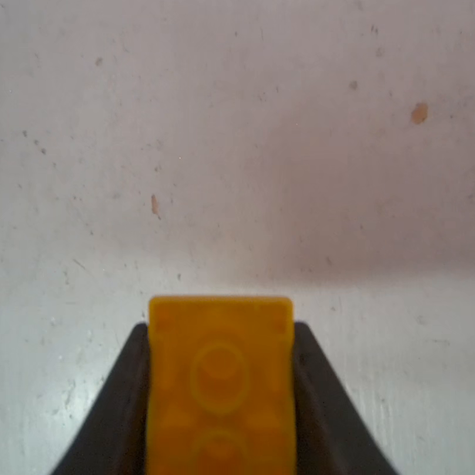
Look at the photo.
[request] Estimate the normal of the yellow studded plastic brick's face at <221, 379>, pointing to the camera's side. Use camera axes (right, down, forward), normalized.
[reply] x=0.11, y=-0.04, z=-0.99
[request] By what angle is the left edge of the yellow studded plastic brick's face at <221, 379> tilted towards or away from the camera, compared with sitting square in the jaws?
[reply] Towards by 2 degrees.
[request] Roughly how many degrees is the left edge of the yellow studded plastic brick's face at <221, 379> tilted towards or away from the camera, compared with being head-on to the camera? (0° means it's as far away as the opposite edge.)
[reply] Towards by 4 degrees.
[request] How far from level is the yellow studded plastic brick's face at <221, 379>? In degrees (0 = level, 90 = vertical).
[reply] 16 degrees.
